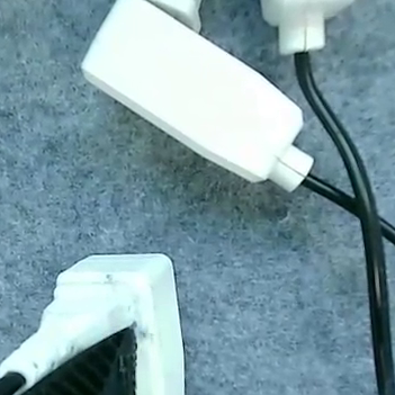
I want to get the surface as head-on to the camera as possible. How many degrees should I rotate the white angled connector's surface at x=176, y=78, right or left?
turn it 3 deg right
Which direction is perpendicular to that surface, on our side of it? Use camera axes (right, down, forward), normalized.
[0.00, -0.01, -1.00]
